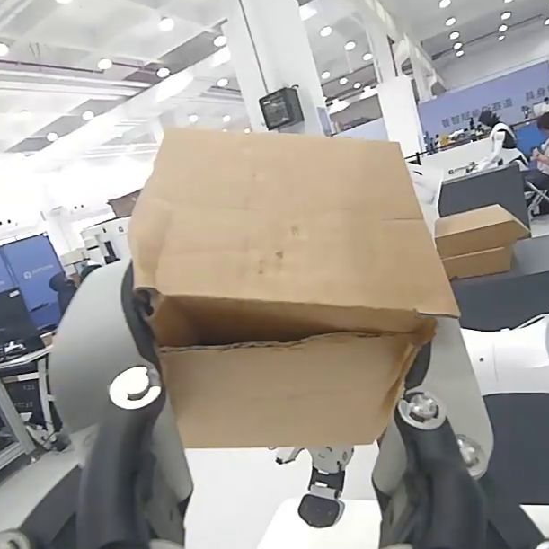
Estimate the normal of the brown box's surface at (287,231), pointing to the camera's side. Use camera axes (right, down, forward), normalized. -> (0.06, -0.65, -0.76)
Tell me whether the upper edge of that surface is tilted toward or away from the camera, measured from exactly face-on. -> Away
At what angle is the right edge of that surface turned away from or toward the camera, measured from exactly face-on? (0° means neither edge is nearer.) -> 7 degrees away
